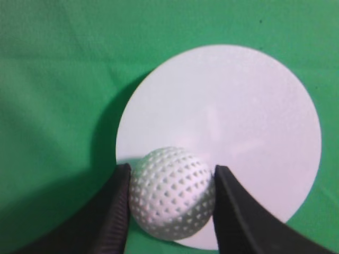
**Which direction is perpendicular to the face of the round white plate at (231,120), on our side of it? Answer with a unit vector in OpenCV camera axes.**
[0.01, 0.16, -0.99]

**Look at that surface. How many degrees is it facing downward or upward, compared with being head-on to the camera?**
Downward by 8 deg

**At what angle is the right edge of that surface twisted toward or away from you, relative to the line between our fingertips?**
Away from me by 1 deg

